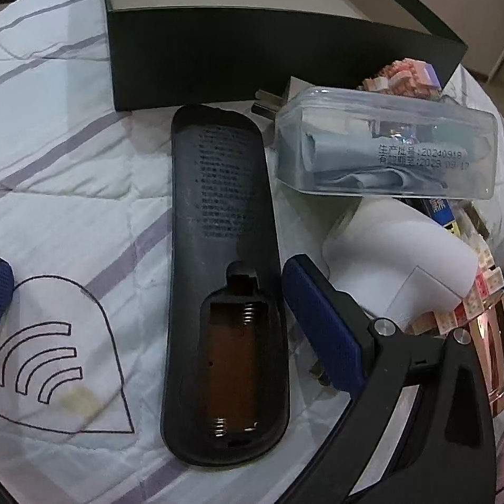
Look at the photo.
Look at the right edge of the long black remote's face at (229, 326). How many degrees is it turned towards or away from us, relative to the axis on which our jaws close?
2° away
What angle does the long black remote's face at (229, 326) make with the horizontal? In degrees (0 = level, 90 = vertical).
3°
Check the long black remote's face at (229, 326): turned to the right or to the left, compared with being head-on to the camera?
Right
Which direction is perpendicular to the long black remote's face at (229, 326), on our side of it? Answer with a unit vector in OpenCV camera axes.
x=0.33, y=-0.34, z=-0.88
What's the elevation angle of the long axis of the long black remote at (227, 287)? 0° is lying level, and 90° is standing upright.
1°
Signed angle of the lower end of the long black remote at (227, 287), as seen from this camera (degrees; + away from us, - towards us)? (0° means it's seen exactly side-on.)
-19
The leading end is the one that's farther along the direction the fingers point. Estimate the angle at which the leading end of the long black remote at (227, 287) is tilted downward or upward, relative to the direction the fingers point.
40° up
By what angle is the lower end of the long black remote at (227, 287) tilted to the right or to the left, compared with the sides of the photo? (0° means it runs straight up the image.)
3° right
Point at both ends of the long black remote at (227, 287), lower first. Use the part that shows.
(228, 467) and (209, 103)
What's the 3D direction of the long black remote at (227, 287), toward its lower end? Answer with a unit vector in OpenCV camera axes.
x=0.12, y=0.94, z=-0.33
